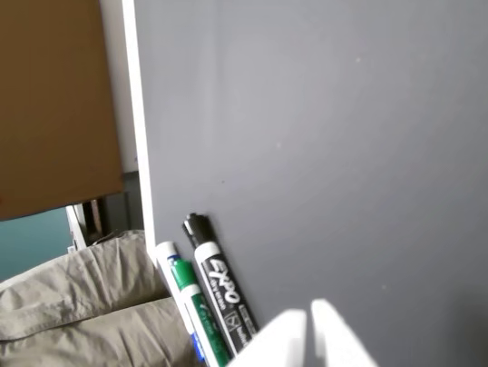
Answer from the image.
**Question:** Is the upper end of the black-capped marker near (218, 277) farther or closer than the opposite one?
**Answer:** farther

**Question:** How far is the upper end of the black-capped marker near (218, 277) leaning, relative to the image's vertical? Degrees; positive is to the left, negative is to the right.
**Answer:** 22

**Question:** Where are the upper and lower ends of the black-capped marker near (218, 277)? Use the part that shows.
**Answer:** (192, 213) and (247, 348)

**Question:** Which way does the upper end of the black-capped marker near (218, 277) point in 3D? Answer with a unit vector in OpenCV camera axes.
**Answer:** (-0.42, -0.80, 0.43)

